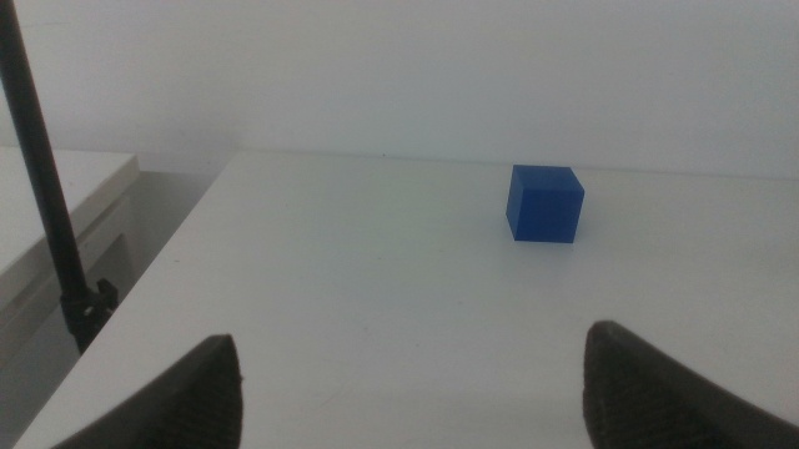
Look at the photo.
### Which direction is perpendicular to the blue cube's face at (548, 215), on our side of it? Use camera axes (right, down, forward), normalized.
(-0.06, 0.56, -0.83)

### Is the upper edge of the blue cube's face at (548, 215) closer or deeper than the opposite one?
Closer

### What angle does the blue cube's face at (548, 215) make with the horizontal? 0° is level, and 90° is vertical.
86°

